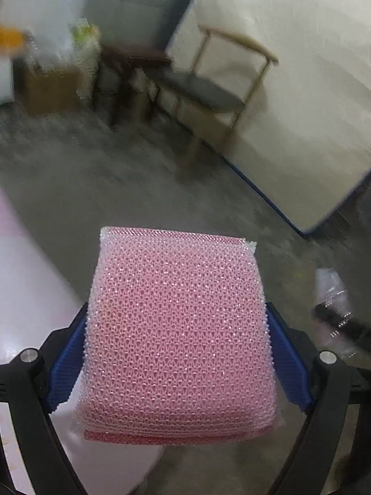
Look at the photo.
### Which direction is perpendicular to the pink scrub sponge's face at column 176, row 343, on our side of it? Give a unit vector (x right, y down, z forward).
[0.14, -0.59, -0.79]

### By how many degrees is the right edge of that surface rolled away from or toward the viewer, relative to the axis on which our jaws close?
6° away from the viewer.

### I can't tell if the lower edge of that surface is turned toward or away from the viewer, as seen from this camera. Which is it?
Toward the viewer.

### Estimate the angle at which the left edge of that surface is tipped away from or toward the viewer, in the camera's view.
7° toward the viewer.

